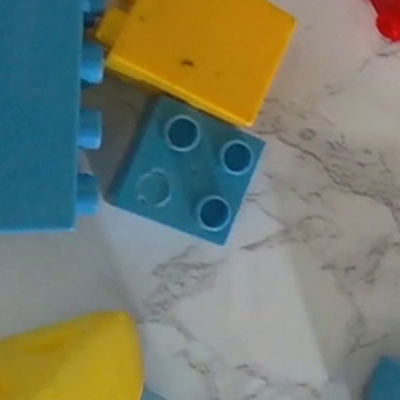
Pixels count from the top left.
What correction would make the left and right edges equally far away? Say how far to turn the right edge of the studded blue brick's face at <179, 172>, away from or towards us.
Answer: Turn it 12 degrees towards us
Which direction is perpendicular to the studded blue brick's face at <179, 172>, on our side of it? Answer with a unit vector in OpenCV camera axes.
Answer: [0.23, 0.14, -0.96]
